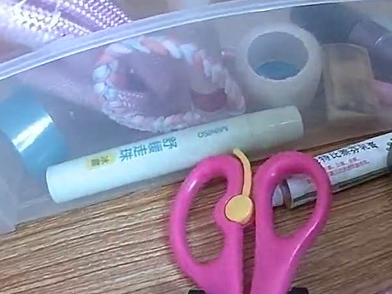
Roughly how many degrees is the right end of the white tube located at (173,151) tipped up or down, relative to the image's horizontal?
16° up
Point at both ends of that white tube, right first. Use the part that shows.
(301,117) and (48,189)
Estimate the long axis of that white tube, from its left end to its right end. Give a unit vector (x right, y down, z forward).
(0.96, -0.26, 0.03)
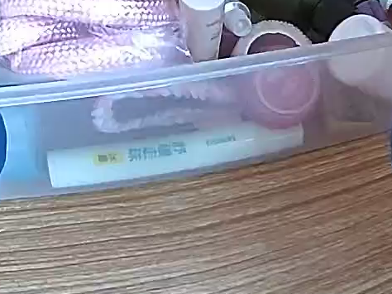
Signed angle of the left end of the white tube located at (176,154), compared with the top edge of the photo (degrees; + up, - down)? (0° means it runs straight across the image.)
-9
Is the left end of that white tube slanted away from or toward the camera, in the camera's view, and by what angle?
13° toward
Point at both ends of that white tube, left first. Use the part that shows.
(47,171) and (303,129)
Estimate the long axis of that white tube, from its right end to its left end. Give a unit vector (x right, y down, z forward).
(-0.96, 0.17, -0.24)
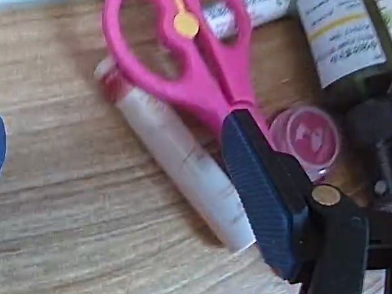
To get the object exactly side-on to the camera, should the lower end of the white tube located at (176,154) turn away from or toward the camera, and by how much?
Turn it 2° away from the camera
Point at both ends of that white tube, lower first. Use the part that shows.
(252,243) and (101,62)
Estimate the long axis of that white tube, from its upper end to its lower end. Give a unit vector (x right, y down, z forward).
(0.64, 0.77, -0.02)
